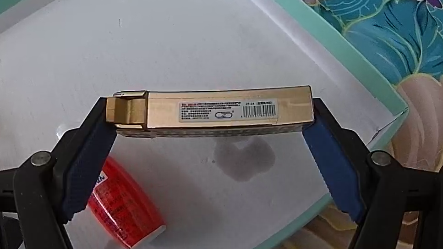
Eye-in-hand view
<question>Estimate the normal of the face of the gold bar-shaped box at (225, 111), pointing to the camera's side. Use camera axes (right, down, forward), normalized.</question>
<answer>x=0.02, y=-0.14, z=-0.99</answer>
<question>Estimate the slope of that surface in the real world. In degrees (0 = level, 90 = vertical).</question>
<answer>9°.</answer>
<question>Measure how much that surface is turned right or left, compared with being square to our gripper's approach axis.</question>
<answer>Left by 2°.</answer>
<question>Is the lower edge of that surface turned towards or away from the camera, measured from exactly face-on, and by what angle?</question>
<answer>Towards the camera by 11°.</answer>
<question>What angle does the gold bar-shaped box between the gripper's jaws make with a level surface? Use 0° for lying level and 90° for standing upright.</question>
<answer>3°.</answer>
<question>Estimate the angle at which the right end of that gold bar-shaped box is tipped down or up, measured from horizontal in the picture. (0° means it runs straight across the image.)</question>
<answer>Up by 2°.</answer>
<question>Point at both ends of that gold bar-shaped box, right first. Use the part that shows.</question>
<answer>(313, 107) and (106, 113)</answer>
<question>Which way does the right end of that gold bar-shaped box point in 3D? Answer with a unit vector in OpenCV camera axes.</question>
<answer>x=1.00, y=-0.03, z=0.02</answer>
